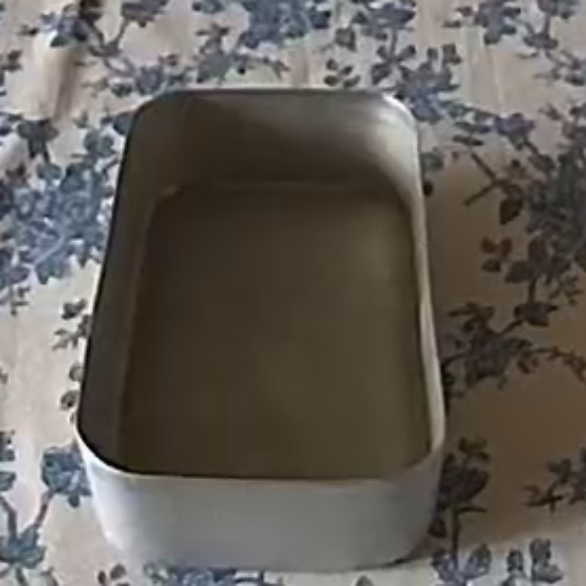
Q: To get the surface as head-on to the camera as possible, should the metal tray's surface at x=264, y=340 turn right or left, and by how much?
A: Turn it right by 2°
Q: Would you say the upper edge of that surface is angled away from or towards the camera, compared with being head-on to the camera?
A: Away
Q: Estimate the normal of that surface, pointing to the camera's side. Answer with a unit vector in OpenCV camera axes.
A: x=-0.02, y=-0.69, z=-0.72
